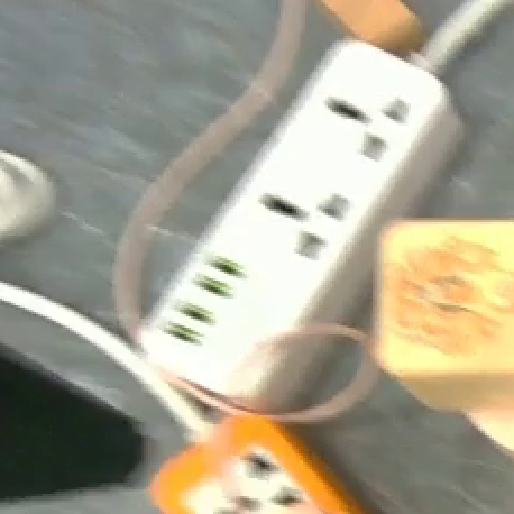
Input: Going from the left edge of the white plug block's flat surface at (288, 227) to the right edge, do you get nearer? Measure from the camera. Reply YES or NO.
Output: YES
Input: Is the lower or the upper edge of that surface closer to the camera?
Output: lower
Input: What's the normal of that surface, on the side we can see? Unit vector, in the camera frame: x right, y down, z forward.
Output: x=-0.36, y=-0.37, z=-0.86
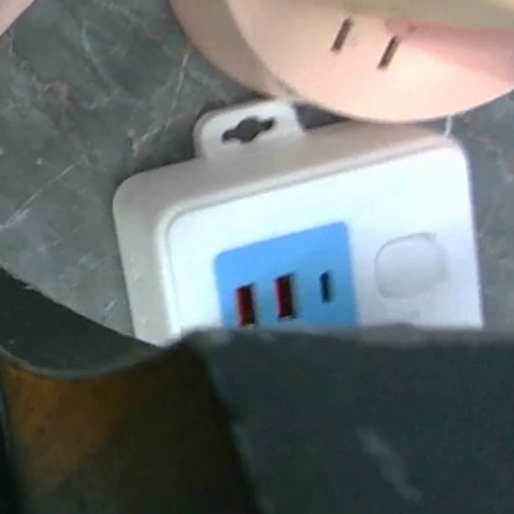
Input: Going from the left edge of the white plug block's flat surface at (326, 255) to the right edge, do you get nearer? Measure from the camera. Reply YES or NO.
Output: NO
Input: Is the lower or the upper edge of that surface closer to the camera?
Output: upper
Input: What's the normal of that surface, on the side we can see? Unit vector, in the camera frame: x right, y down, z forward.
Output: x=0.51, y=0.33, z=-0.79
